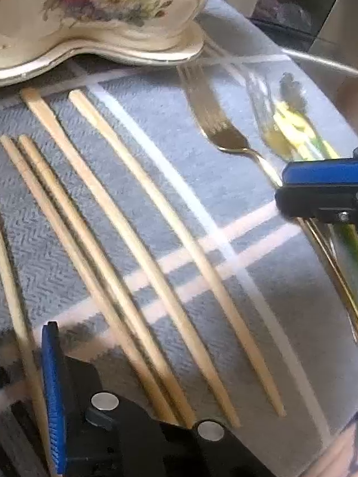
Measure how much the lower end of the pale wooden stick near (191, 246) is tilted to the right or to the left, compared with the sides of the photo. To the right by 33 deg.
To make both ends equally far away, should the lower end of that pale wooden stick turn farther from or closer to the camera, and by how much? Turn it farther from the camera by 8 deg.
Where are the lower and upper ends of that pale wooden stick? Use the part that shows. (283, 416) and (71, 91)
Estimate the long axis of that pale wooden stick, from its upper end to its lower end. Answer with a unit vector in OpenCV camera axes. [0.56, 0.81, -0.14]
